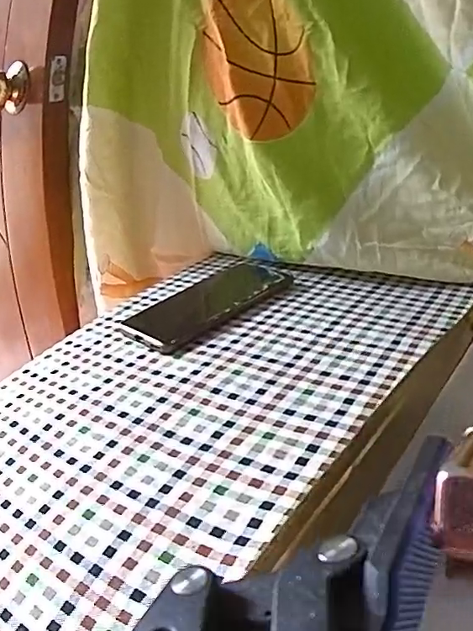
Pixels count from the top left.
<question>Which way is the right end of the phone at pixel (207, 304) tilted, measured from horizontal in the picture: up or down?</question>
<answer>Up.</answer>
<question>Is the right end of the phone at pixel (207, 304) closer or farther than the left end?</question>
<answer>Farther.</answer>
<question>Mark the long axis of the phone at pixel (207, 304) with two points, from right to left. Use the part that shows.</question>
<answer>(288, 266) and (128, 345)</answer>
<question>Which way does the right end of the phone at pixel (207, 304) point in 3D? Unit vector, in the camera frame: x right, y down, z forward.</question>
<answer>(0.74, -0.36, 0.56)</answer>
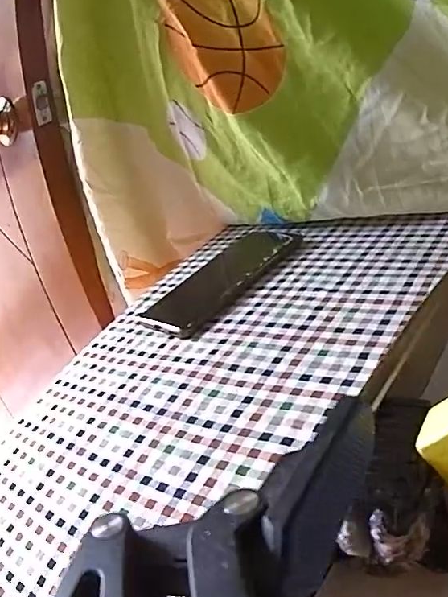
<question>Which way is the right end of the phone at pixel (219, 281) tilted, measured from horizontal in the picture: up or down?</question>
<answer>Up.</answer>
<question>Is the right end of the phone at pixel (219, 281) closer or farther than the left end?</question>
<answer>Farther.</answer>
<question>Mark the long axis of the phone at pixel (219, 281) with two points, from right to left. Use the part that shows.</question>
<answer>(291, 227) and (150, 337)</answer>
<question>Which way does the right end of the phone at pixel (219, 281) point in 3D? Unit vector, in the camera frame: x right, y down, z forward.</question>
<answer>(0.69, -0.53, 0.49)</answer>
